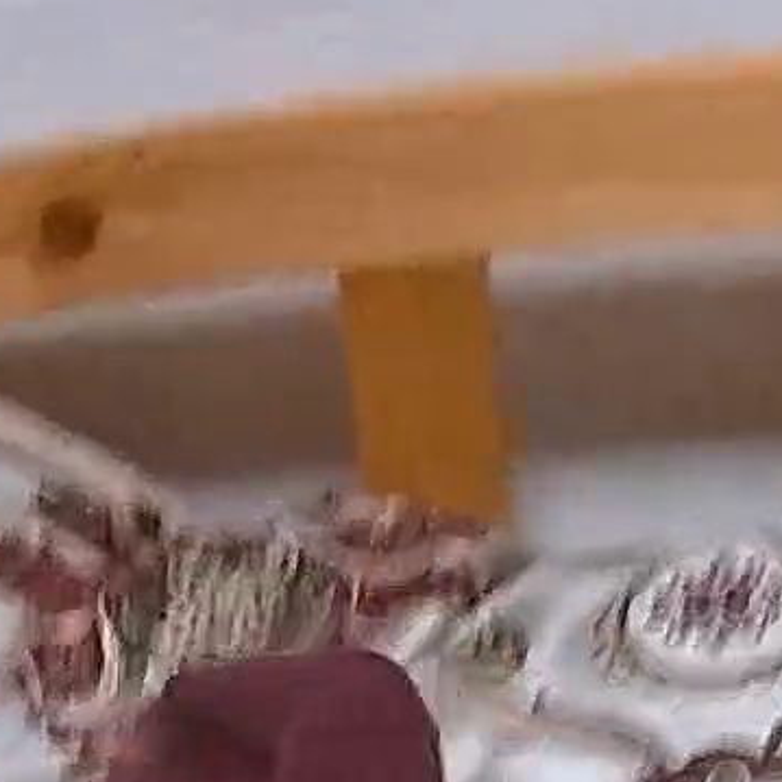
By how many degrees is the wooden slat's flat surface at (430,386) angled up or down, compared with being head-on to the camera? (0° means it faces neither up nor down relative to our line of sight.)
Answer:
4° down
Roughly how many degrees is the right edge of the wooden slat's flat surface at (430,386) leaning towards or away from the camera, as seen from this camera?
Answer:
6° towards the camera
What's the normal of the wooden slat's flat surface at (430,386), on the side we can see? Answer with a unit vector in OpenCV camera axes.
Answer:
[-0.13, 0.08, -0.99]
